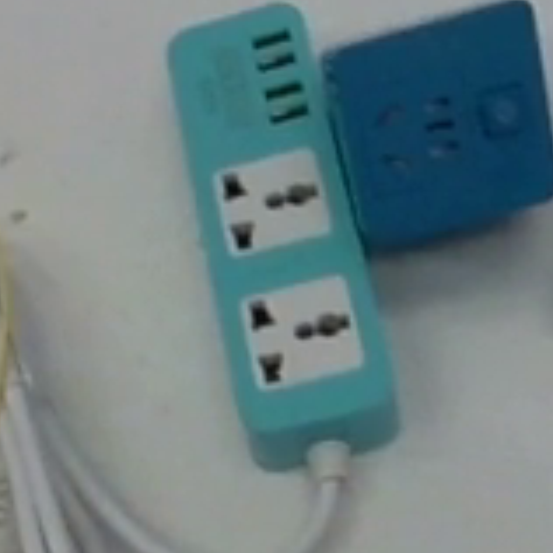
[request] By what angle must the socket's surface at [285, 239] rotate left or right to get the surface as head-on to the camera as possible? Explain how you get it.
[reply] Normal (right, down, forward): (-0.15, -0.50, -0.85)
Result: turn it right by 10°
